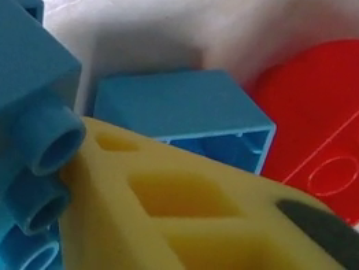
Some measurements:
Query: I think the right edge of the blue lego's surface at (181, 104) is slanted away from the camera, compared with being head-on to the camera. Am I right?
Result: Yes.
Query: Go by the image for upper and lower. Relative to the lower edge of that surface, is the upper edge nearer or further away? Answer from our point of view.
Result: Further away.
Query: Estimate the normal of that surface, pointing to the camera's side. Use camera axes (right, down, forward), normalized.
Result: (0.22, -0.75, -0.63)
